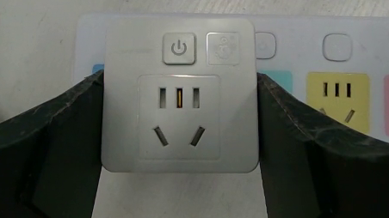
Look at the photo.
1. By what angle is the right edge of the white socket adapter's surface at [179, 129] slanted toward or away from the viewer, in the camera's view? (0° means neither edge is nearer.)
3 degrees toward the viewer
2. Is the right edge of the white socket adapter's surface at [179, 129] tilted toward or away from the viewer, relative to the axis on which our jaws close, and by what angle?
0 degrees
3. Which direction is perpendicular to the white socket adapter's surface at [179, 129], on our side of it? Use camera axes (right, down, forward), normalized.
[-0.02, -0.01, -1.00]
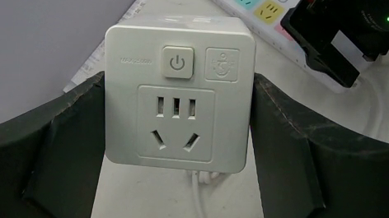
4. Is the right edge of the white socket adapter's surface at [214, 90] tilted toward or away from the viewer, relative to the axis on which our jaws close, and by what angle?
4 degrees toward the viewer
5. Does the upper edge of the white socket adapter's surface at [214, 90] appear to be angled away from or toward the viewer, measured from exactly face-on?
Toward the viewer
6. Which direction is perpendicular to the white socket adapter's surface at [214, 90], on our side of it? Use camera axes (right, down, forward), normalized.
[-0.08, 0.31, -0.95]
